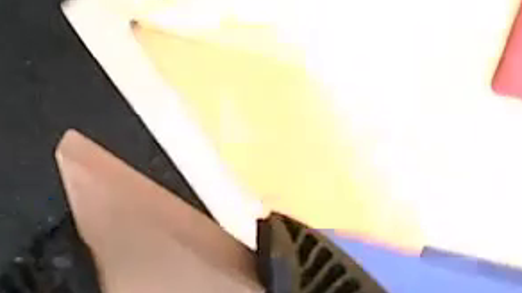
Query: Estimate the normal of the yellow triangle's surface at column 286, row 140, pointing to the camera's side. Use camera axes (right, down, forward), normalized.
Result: [-0.05, 0.48, -0.87]
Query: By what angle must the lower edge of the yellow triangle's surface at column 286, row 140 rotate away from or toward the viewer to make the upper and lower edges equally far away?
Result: Turn it 28° toward the viewer
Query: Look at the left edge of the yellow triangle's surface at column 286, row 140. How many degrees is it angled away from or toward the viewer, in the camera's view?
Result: 1° away
